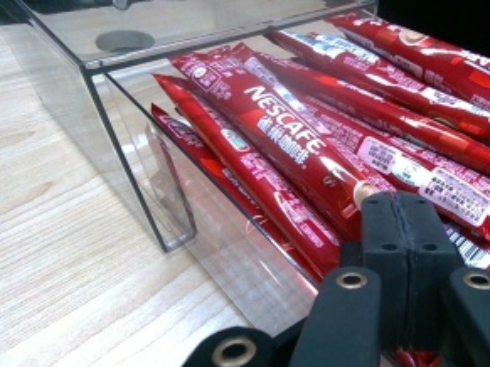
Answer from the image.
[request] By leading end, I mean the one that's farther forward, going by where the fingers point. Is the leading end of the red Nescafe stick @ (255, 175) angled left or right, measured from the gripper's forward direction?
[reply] Left
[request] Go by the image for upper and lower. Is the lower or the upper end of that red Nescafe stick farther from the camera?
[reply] Upper
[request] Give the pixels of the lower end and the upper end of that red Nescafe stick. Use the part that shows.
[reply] (337, 265) and (160, 71)
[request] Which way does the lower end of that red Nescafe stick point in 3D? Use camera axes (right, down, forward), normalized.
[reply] x=0.53, y=0.62, z=-0.58
